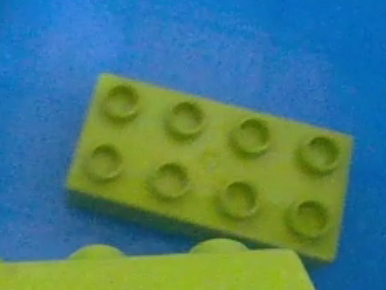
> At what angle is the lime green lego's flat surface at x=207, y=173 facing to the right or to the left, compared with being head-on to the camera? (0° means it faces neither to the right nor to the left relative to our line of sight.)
11 degrees right
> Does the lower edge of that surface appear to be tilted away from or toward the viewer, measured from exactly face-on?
Toward
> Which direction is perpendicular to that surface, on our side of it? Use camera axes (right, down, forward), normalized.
[0.16, -0.31, -0.94]
